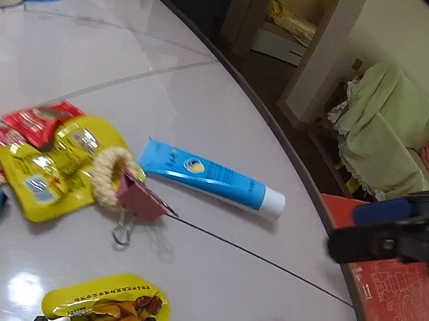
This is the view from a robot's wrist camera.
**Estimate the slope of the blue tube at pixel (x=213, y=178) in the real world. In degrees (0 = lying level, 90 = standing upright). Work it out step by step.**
Ends: right (x=283, y=208); left (x=140, y=151)
Axis, left to right (right, down, forward): (0.94, 0.34, -0.06)
Up: (0.41, -0.68, -0.60)
Result: 11 degrees

